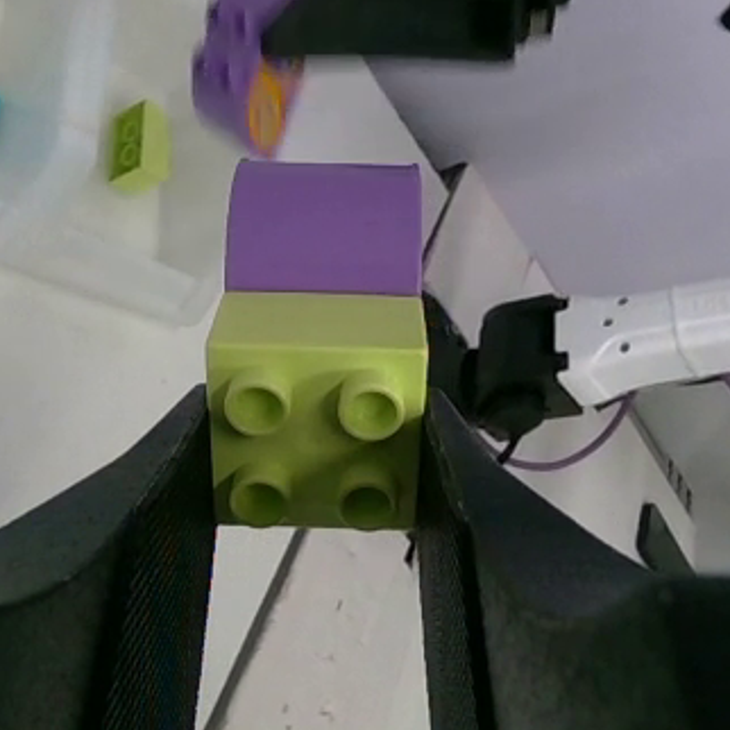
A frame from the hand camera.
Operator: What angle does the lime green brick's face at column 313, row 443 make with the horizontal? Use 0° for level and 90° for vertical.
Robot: 64 degrees
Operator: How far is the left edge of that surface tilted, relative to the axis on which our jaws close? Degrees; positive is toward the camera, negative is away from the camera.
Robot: 2
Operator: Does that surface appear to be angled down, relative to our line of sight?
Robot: yes
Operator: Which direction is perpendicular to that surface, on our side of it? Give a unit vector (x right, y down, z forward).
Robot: [0.03, 0.48, -0.88]
